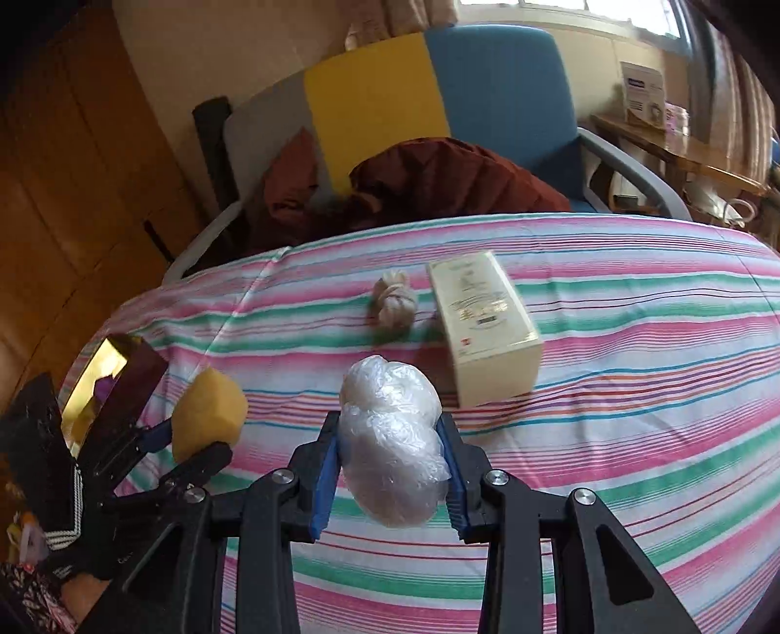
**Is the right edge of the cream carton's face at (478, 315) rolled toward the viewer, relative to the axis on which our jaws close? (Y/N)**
Y

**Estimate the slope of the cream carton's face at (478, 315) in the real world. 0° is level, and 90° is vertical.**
0°.

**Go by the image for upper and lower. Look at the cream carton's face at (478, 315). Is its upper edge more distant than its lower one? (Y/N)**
Y

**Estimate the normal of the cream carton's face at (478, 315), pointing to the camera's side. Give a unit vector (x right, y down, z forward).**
[-0.25, -0.69, -0.68]

